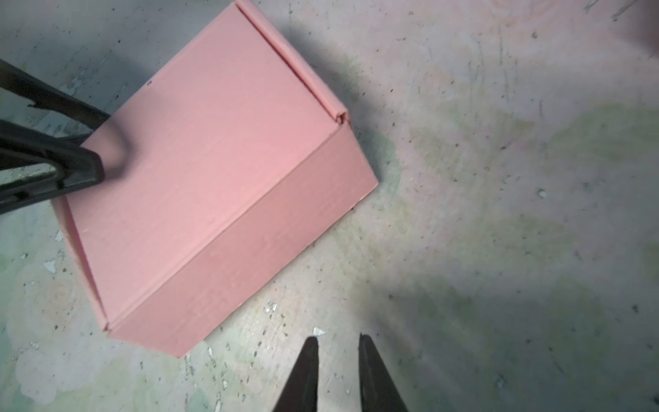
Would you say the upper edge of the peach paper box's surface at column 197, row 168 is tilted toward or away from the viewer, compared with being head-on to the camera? away
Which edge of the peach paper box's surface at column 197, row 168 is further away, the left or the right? left
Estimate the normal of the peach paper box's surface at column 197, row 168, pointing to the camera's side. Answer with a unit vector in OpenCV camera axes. [-0.22, -0.24, -0.95]
